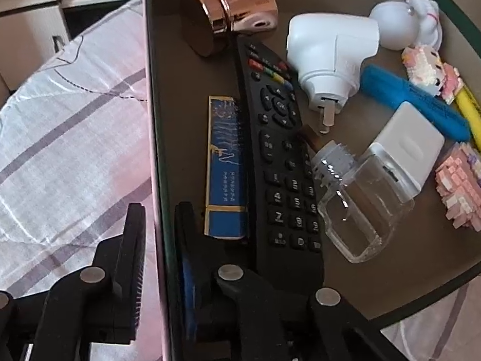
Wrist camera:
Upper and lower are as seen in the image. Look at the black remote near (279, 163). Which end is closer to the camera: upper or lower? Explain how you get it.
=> Ends: upper (256, 31); lower (286, 297)
Axis, lower to upper (right, down, forward): (-0.04, -0.89, 0.45)
Result: lower
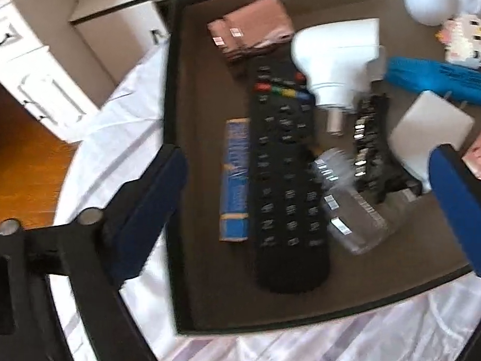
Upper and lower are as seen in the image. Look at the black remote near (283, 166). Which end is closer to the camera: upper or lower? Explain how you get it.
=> Ends: upper (275, 36); lower (295, 294)
Axis, lower to upper (right, down, forward): (0.00, -0.94, 0.34)
Result: lower
